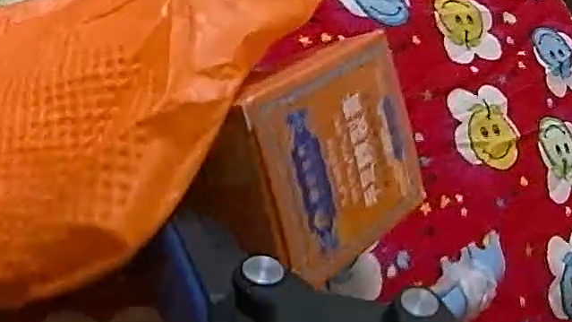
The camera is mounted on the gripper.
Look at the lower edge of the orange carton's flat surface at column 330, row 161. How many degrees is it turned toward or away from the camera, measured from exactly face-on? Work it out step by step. Normal (right, down, forward): (0.63, 0.01, -0.77)
Result: 0°
